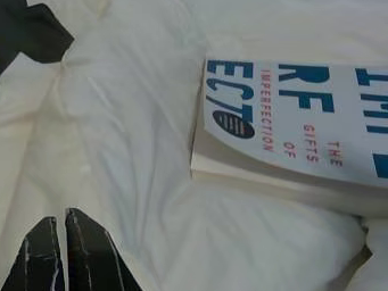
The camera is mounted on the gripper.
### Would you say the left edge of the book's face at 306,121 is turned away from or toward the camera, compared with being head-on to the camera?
toward

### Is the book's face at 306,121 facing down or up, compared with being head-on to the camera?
up

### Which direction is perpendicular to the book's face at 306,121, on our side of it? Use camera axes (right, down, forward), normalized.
x=0.12, y=-0.71, z=-0.69

